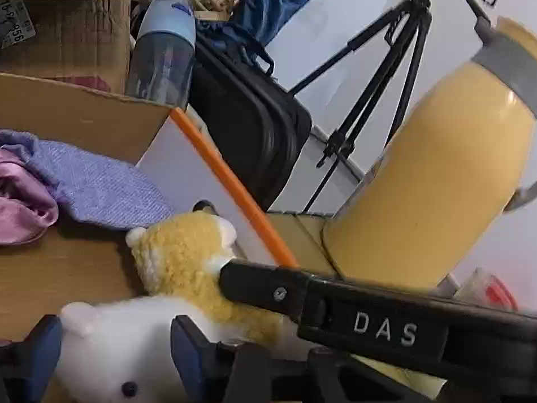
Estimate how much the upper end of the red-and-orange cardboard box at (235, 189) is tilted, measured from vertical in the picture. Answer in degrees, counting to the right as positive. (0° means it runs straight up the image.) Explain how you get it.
Ends: upper (173, 108); lower (293, 272)
Result: -36
